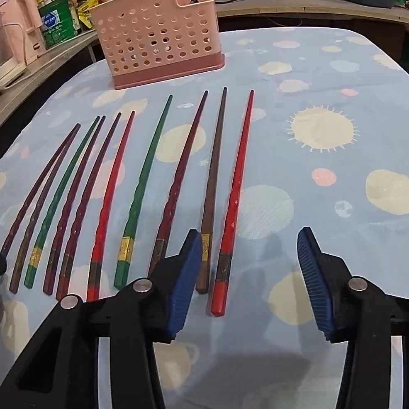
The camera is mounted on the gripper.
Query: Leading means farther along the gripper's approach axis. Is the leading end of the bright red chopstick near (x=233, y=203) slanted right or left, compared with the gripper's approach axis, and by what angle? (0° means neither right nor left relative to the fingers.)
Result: right by 6 degrees
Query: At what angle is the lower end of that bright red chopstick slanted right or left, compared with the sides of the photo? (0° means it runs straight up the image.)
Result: left by 9 degrees
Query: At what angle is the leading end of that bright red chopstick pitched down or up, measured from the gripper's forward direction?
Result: up by 32 degrees
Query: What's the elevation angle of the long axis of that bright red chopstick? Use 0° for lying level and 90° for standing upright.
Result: 1 degree
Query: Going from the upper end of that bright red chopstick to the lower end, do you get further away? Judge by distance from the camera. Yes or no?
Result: no
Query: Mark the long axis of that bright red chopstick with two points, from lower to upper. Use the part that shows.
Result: (x=216, y=316) and (x=252, y=90)
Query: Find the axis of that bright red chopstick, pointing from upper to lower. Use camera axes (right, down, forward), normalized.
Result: (-0.20, 0.80, -0.56)
